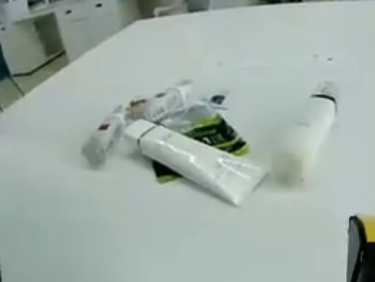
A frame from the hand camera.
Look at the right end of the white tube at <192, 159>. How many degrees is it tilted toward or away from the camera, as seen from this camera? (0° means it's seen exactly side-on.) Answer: 29° toward the camera
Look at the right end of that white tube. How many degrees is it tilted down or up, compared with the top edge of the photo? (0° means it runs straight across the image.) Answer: 25° down
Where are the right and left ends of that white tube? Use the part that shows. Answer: <257, 189> and <127, 128>
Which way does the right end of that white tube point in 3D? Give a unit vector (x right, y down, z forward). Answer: (0.79, 0.36, -0.49)
